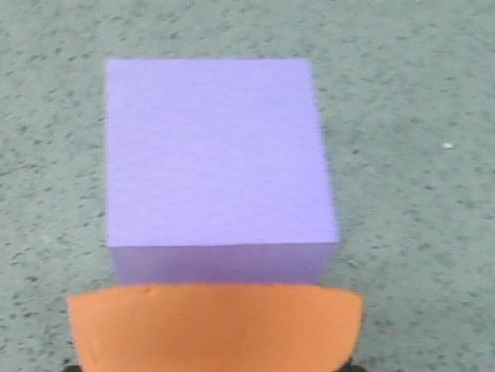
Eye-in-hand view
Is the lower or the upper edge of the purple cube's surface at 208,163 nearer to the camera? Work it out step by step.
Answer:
Normal (right, down, forward): [0.09, -0.52, -0.85]
Result: Lower
